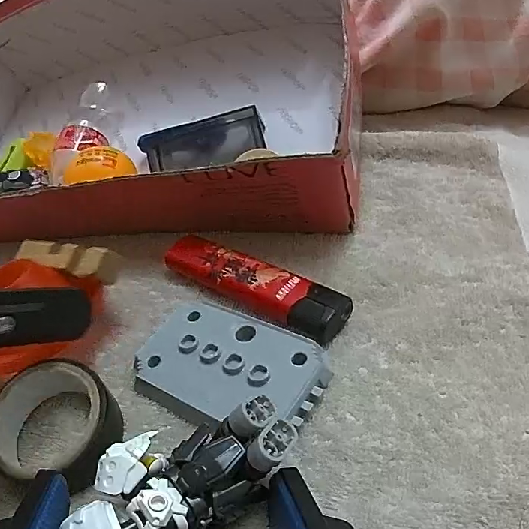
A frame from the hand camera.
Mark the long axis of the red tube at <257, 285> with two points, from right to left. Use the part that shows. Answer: <345, 326> and <168, 247>
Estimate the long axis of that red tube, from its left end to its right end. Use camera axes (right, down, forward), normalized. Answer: (0.77, 0.31, -0.55)
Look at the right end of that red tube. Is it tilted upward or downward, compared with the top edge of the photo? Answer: Down.
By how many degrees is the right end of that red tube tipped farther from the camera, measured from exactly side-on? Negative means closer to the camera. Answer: -35
